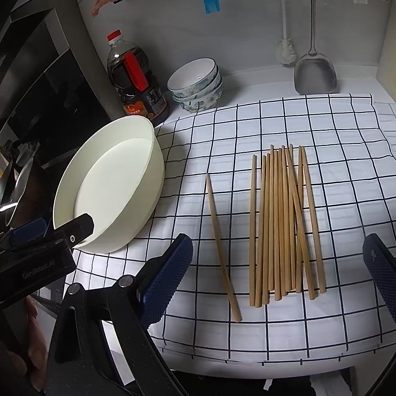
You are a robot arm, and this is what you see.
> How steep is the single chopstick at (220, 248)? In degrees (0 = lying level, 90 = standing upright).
1°
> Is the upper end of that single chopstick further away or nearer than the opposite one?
Further away
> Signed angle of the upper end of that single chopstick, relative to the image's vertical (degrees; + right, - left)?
-12
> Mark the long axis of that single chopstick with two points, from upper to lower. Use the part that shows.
(207, 173) and (238, 321)
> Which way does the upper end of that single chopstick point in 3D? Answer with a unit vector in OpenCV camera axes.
x=-0.09, y=-0.83, z=0.54
